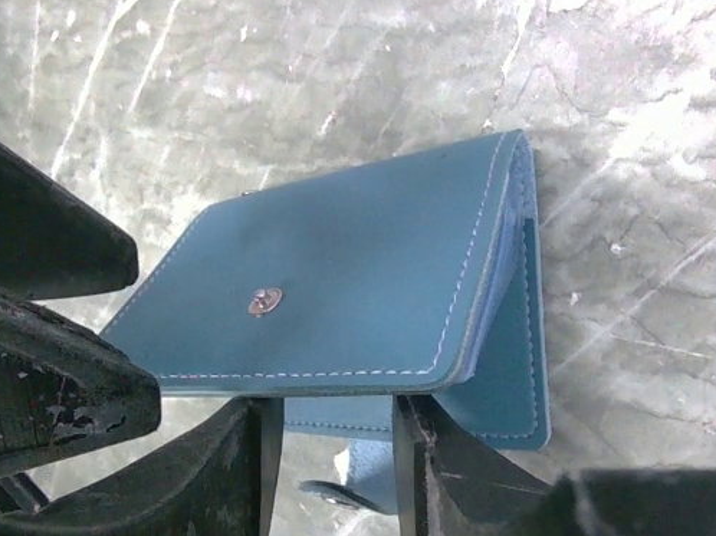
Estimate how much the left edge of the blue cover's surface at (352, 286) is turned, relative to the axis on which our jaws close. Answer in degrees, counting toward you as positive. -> -25
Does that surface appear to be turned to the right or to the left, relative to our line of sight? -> left
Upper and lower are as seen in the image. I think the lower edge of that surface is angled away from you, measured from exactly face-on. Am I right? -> no
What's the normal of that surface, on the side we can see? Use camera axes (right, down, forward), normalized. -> [-0.42, -0.73, -0.54]
